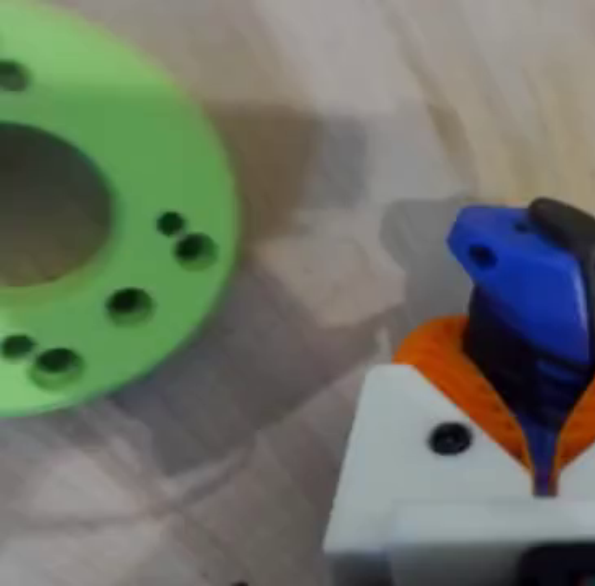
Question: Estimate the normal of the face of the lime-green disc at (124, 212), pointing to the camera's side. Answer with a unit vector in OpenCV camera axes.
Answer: [0.36, 0.20, -0.91]

